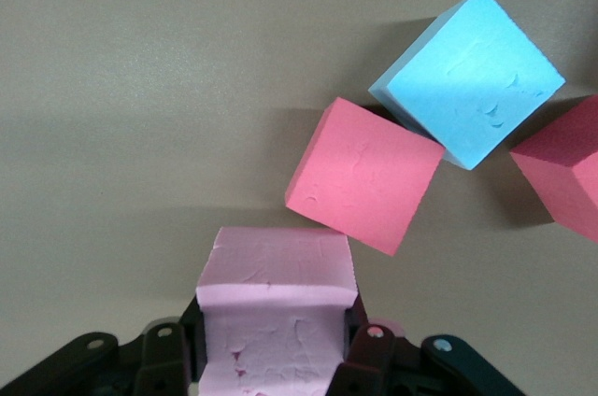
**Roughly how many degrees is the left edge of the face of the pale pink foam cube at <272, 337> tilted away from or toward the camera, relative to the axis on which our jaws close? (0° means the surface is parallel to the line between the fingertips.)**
2° toward

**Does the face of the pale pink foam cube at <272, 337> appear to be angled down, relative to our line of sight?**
yes

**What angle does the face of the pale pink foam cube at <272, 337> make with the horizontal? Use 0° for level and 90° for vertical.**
6°

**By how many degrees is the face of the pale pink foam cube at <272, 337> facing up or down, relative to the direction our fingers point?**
2° down

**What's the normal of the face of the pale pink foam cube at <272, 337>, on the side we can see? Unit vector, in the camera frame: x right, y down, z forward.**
(0.03, 0.19, -0.98)

